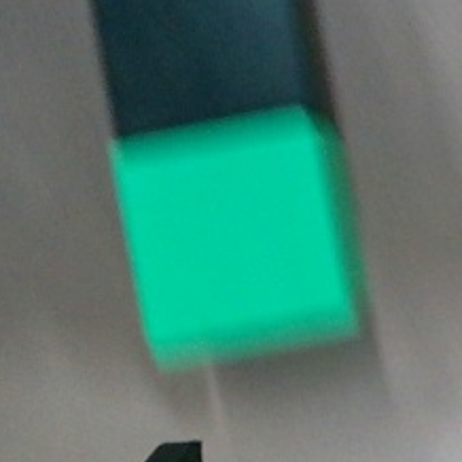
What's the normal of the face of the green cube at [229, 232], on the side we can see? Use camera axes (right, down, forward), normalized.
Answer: (-0.26, 0.07, -0.96)
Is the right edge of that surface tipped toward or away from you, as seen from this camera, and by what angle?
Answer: 15° toward
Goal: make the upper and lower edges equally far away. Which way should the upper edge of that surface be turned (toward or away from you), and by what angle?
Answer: Turn it 4° away from me
